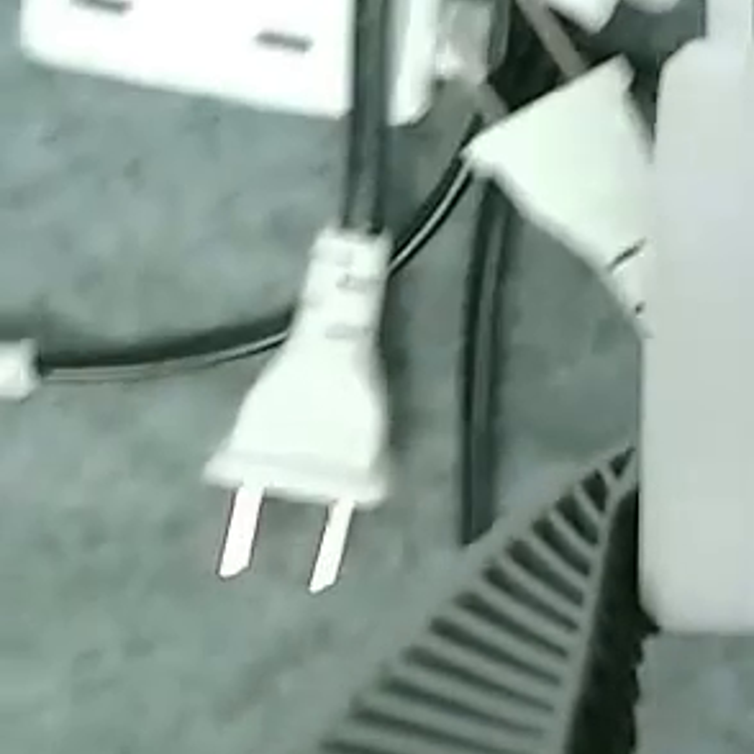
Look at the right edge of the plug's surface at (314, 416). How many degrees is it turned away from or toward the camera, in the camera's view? 14 degrees toward.
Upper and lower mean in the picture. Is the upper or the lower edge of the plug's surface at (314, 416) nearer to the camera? Upper.
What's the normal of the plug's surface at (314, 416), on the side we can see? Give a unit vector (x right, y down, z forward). (-0.19, 0.15, -0.97)
